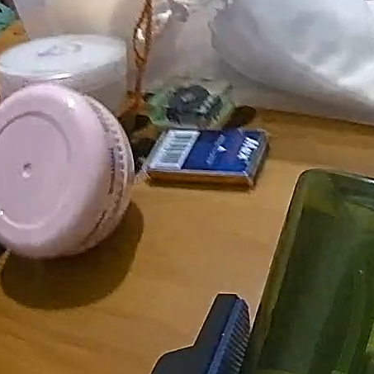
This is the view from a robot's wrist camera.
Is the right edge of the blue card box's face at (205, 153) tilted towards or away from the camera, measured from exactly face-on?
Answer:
towards
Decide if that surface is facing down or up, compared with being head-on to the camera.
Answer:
up
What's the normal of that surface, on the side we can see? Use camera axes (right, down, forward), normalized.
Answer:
[-0.29, -0.69, -0.66]
